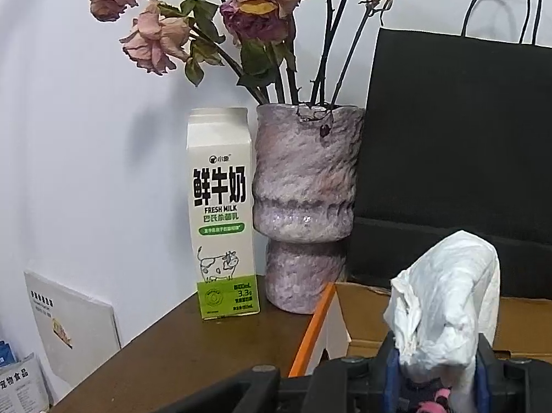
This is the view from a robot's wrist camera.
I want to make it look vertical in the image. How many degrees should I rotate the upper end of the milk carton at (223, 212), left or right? Turn it right by 2 deg
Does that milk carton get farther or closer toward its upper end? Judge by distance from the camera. Closer
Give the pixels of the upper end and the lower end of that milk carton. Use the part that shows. (224, 107) and (230, 316)
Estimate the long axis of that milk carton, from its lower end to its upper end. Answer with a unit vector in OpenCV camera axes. [0.00, -0.98, -0.20]
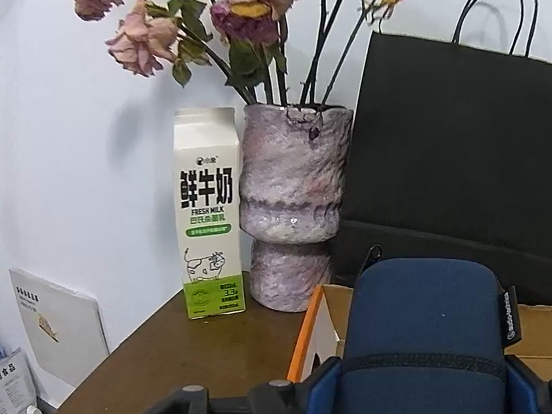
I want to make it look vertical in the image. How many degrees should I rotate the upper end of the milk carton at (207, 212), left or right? Turn it right by 1 deg
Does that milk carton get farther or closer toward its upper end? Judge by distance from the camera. Closer
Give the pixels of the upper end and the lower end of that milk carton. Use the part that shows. (210, 108) and (215, 316)
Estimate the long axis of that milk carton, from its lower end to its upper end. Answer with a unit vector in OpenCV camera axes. [0.02, -0.97, -0.24]
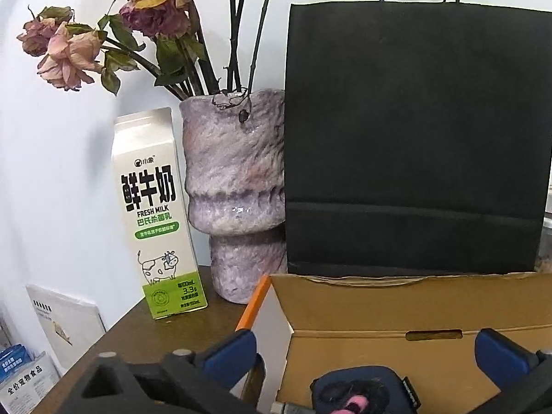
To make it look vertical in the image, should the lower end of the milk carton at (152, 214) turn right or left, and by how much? Turn it left by 11 deg
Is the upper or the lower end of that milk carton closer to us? Upper
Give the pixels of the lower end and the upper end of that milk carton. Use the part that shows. (178, 315) and (138, 112)
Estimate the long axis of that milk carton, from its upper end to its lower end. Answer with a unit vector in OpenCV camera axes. [0.11, 0.96, 0.25]
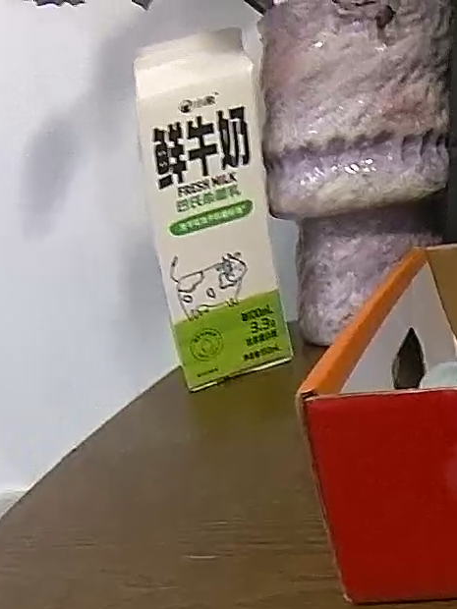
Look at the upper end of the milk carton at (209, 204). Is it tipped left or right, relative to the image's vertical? Left
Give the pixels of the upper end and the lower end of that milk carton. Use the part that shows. (188, 35) and (245, 374)
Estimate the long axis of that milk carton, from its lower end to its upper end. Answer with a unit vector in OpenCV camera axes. [-0.26, -0.95, -0.18]
